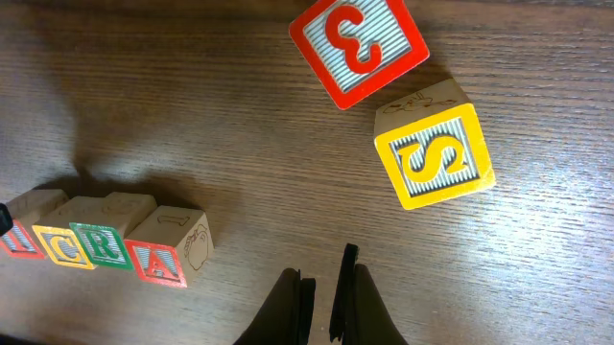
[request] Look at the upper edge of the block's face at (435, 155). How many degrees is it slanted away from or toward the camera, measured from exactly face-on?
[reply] toward by 25 deg
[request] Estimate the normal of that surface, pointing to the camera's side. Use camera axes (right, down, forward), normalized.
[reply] [-0.23, 0.46, -0.86]
